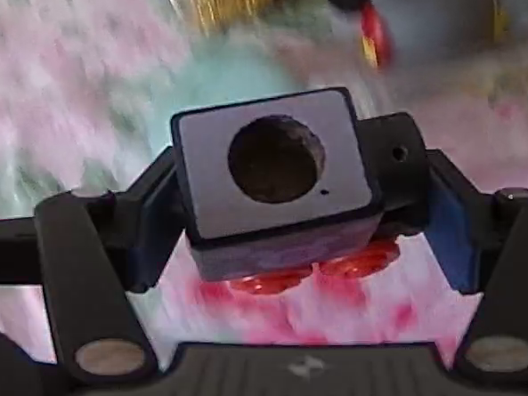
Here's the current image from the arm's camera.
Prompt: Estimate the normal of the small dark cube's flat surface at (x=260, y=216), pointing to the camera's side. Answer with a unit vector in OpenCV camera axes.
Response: x=0.03, y=-0.27, z=-0.96

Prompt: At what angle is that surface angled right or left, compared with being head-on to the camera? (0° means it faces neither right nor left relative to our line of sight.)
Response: 1 degree right

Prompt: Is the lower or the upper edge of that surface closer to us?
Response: The lower edge

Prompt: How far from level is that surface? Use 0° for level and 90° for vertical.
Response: 7 degrees

